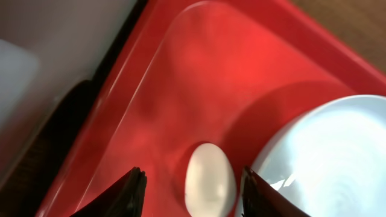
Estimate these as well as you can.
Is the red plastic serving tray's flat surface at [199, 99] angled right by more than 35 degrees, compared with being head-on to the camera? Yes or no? No.
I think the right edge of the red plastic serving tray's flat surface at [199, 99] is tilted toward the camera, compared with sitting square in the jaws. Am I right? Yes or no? No.
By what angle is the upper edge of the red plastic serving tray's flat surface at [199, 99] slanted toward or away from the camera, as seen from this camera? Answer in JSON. {"direction": "none", "degrees": 0}
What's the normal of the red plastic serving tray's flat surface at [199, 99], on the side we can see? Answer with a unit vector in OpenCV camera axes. (0.24, 0.04, -0.97)
